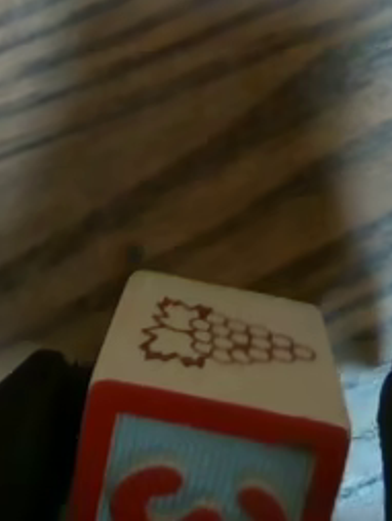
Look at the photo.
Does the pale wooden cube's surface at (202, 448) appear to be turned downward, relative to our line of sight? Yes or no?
Yes

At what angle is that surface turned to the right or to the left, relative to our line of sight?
1 deg left

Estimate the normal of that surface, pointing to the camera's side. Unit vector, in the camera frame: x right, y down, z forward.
(-0.03, 0.31, -0.95)

